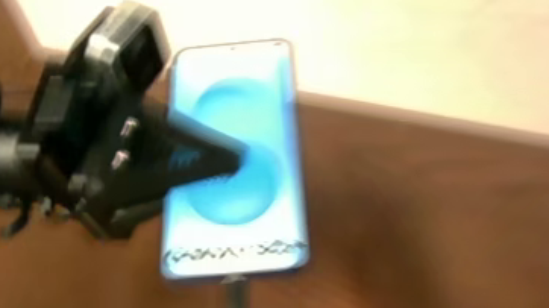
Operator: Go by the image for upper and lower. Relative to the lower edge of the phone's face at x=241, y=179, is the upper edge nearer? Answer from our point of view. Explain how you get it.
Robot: Normal (right, down, forward): [-0.03, -0.58, -0.82]
Result: no
